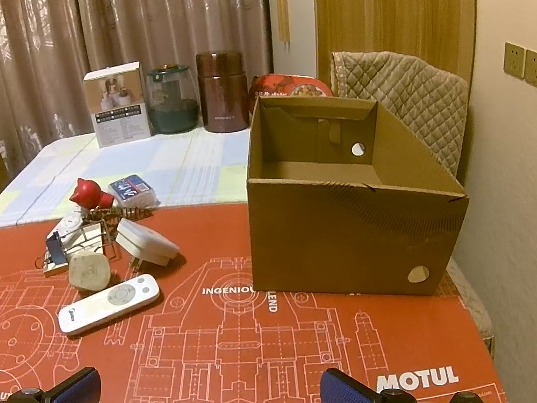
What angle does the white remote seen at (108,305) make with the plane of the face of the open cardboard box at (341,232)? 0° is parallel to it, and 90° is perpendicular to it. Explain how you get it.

Ends: right (157,283); left (59,327)
Axis, left to right (right, down, forward): [0.80, -0.30, 0.52]
Other normal: [-0.03, 0.54, -0.84]
Result: 38 degrees

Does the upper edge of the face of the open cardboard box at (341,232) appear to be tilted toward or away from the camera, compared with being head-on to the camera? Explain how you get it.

Normal (right, down, forward): [-0.03, 0.54, -0.84]
Result: toward

